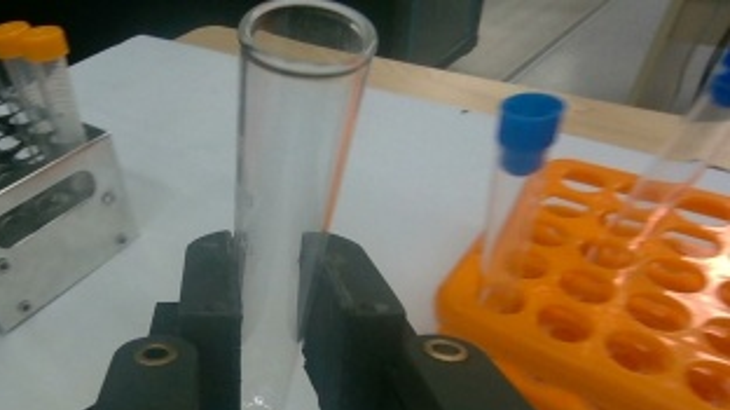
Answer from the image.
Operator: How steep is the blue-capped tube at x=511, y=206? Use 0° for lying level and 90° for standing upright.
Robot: 82°
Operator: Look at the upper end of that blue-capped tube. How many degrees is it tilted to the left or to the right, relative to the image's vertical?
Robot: 11° to the right
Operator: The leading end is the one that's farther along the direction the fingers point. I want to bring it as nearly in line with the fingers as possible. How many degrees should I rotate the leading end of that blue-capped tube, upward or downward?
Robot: Turn it 60° upward
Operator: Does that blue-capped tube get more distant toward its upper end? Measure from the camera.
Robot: No
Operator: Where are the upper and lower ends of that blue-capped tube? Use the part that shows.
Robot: x=532, y=94 and x=491, y=309
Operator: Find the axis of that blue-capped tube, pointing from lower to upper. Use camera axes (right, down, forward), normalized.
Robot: (-0.07, -0.75, -0.66)
